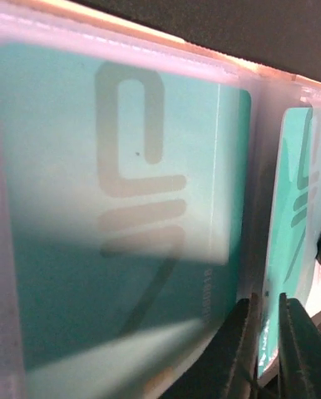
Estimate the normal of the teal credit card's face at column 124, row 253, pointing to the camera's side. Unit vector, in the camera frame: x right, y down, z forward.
x=0.55, y=0.20, z=-0.81
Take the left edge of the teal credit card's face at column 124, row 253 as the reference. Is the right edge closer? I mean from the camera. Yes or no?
no
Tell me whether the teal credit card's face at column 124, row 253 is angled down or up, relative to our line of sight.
down
